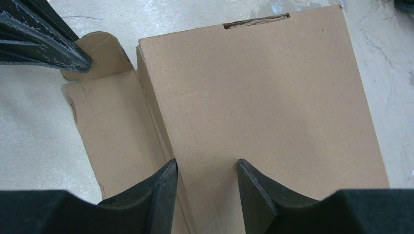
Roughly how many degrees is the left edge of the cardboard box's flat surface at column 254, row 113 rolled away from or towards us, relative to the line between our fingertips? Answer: 17° towards
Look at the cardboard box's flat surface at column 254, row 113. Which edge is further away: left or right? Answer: right
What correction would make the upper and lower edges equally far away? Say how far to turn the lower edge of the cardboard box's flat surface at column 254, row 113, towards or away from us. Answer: turn it 4° away from us
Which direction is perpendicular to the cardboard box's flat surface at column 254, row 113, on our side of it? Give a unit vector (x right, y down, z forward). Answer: (0.28, -0.04, -0.96)
